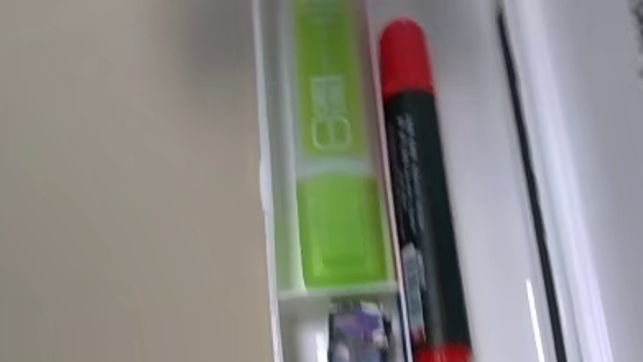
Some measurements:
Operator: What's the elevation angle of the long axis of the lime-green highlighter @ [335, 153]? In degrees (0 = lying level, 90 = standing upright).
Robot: 0 degrees
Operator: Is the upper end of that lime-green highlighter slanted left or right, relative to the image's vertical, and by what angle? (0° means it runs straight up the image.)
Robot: 5 degrees left
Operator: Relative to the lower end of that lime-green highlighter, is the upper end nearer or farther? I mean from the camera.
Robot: Farther
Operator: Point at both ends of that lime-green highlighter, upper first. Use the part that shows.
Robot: [323, 0] and [346, 286]
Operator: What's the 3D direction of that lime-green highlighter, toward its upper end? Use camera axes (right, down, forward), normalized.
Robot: (-0.04, -0.84, 0.55)
